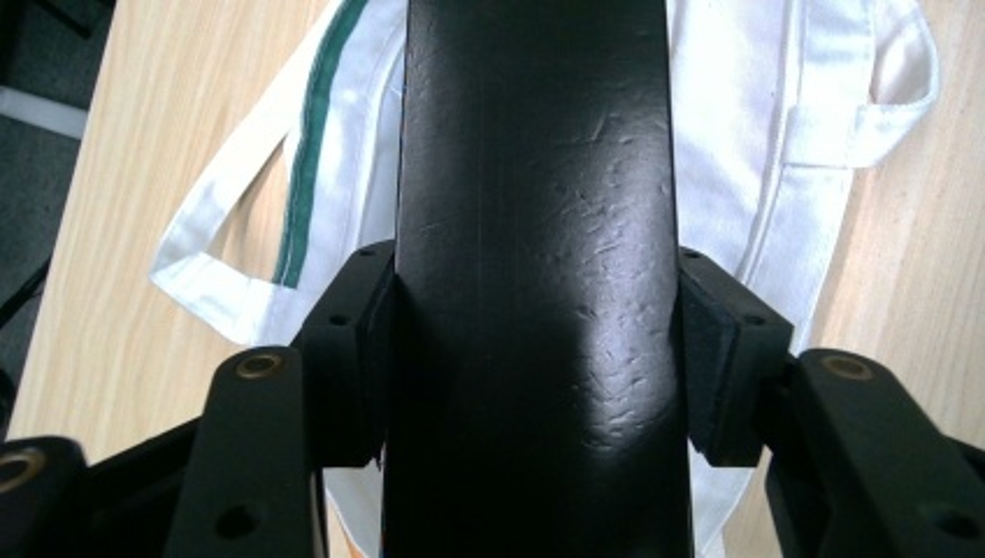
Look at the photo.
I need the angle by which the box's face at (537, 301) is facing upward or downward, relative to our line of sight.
Upward by 6 degrees.
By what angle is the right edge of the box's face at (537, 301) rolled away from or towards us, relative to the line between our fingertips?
Towards us by 2 degrees.
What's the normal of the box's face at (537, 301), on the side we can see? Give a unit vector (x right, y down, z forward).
(-0.03, -0.15, -0.99)
